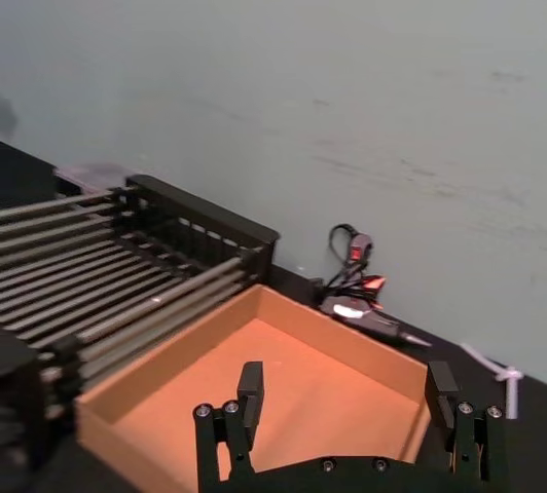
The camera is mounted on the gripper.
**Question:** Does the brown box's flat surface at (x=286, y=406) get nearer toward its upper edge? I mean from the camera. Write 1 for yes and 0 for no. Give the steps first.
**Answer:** Normal (right, down, forward): x=0.15, y=-0.88, z=-0.45
Result: 0

